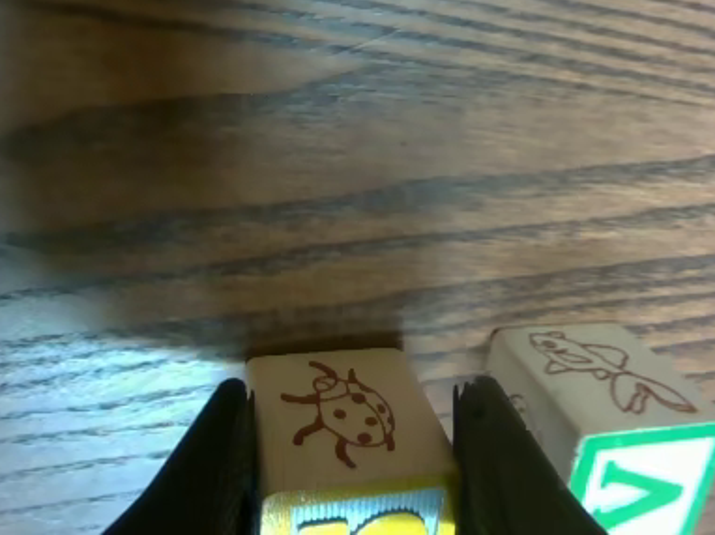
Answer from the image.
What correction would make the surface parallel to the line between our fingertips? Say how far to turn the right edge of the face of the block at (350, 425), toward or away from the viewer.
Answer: Turn it toward the viewer by 2 degrees
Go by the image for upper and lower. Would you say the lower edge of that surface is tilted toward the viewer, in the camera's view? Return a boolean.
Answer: True
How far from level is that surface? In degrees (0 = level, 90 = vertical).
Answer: 86 degrees
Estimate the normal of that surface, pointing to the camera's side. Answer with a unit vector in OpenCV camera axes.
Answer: [0.05, -0.92, -0.38]
